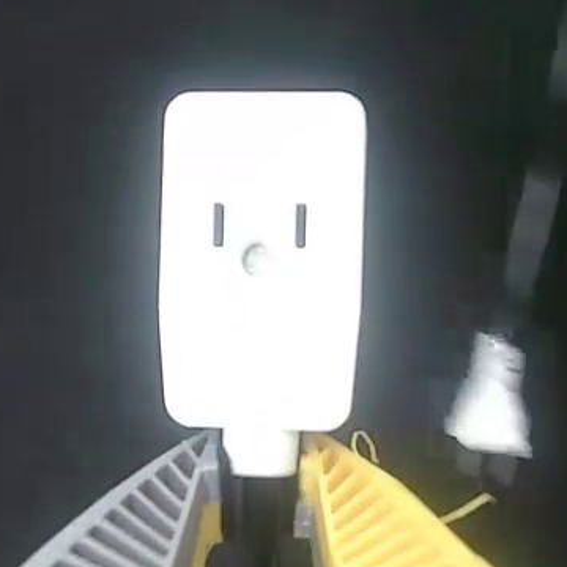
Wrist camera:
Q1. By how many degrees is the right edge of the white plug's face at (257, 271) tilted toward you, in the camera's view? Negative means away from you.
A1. 5

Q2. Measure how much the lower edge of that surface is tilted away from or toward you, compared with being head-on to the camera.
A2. 0 degrees.

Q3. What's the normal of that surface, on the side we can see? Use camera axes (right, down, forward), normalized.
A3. (-0.06, 0.01, -1.00)

